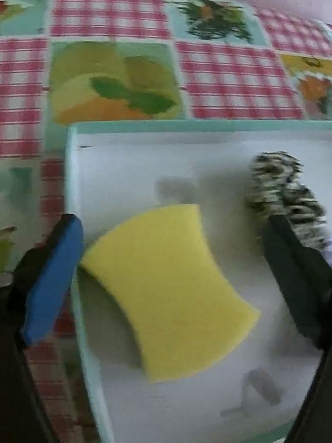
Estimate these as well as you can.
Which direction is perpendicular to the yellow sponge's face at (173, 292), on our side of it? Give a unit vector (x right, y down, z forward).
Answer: x=0.21, y=-0.22, z=-0.95
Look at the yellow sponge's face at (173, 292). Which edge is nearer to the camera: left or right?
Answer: the left edge
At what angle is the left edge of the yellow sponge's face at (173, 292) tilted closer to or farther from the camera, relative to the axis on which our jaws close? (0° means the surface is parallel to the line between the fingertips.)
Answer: 12 degrees closer to the camera
